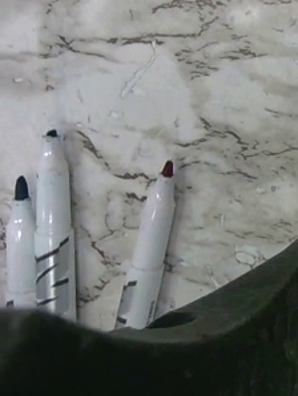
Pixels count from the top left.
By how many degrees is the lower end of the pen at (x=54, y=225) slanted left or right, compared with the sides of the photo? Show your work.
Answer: Ends: lower (x=56, y=322); upper (x=52, y=130)
Result: Right by 1°.
